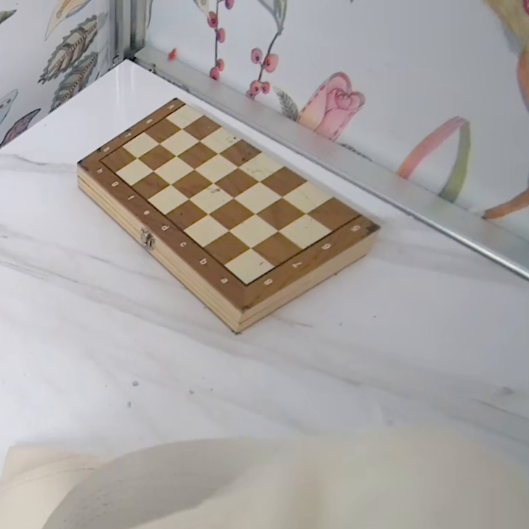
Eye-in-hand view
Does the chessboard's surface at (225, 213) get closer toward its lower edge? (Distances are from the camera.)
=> Yes.
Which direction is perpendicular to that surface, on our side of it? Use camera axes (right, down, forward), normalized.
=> x=0.13, y=-0.63, z=-0.77
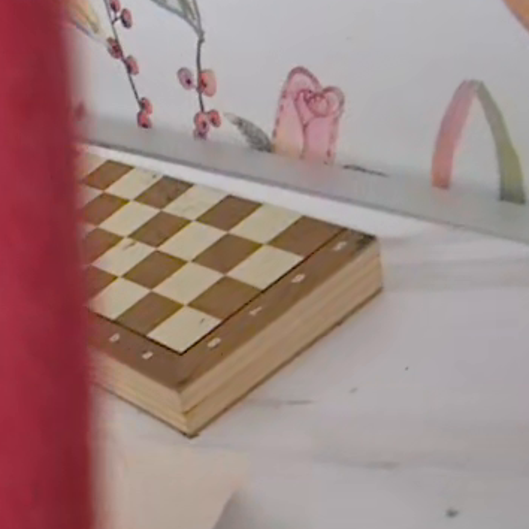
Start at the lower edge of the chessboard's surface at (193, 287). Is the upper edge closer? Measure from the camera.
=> No.
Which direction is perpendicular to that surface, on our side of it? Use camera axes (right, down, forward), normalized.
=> x=-0.18, y=-0.80, z=-0.57
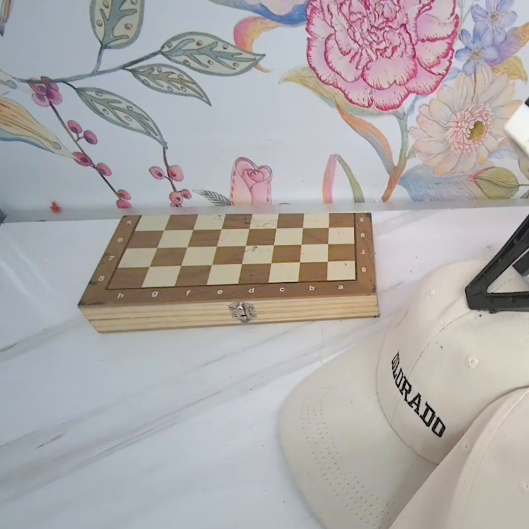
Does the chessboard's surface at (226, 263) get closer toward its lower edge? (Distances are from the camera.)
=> Yes.
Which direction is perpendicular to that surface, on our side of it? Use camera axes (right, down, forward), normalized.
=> x=-0.22, y=-0.75, z=-0.63
